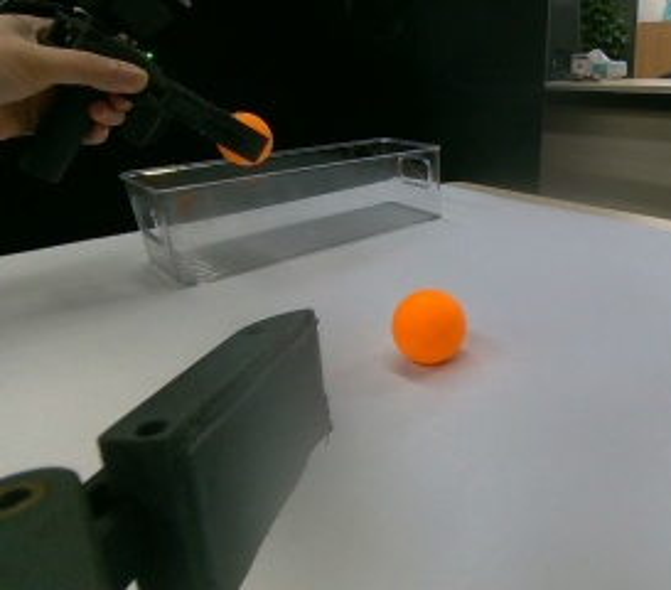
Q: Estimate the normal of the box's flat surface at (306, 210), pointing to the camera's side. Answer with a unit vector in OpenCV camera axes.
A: x=0.50, y=0.30, z=-0.81
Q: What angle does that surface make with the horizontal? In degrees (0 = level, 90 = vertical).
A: 88 degrees
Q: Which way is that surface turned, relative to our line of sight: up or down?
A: down
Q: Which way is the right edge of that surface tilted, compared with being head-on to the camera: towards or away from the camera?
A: away
